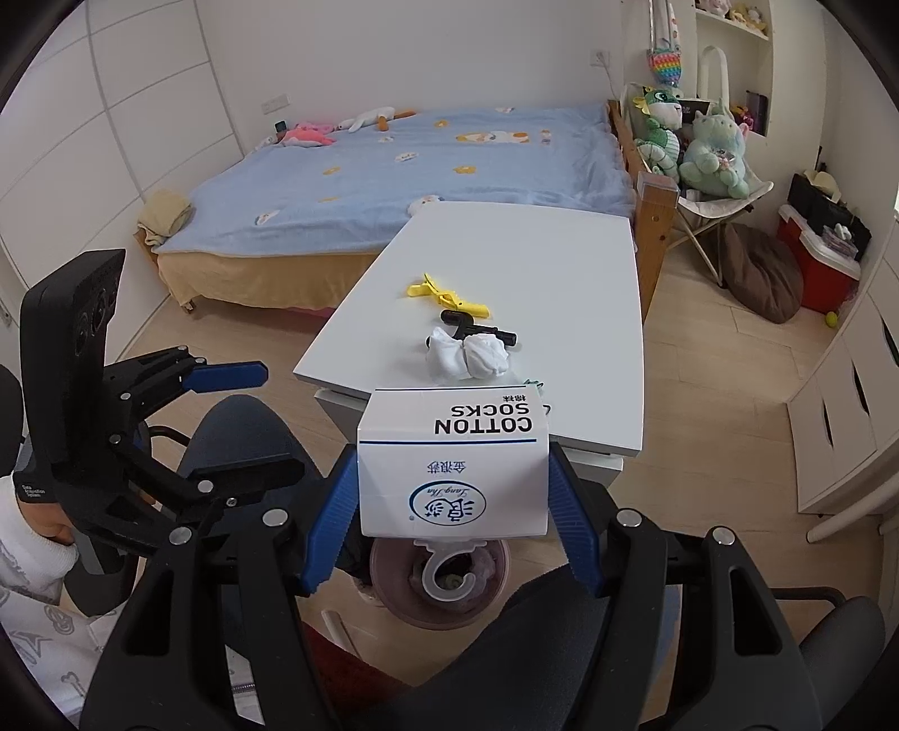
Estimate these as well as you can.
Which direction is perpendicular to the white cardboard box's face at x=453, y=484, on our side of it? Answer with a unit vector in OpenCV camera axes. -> [-0.10, -0.09, -0.99]
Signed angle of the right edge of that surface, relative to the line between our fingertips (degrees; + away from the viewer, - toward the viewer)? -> -6
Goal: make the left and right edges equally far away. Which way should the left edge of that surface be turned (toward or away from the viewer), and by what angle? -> turn it toward the viewer by 5 deg
